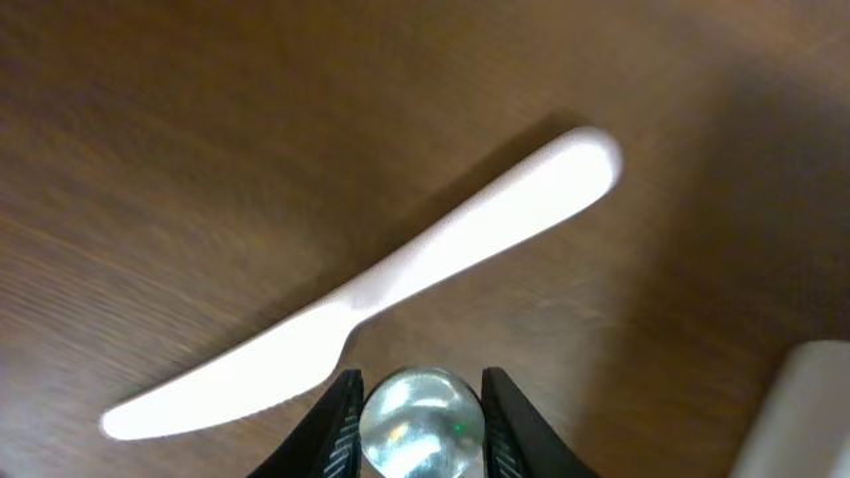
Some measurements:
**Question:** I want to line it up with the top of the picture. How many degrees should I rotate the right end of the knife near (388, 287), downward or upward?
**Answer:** turn it down by 33°

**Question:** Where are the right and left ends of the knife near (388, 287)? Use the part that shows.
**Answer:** (614, 140) and (119, 461)

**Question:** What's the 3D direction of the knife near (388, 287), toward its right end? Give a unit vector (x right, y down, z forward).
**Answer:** [0.84, -0.55, -0.04]

